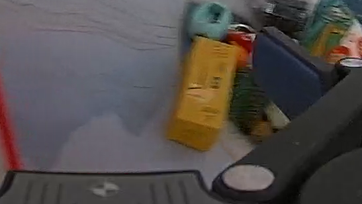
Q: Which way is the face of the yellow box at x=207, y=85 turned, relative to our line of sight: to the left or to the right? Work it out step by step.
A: Normal (right, down, forward): x=0.25, y=-0.47, z=-0.85
Result: right
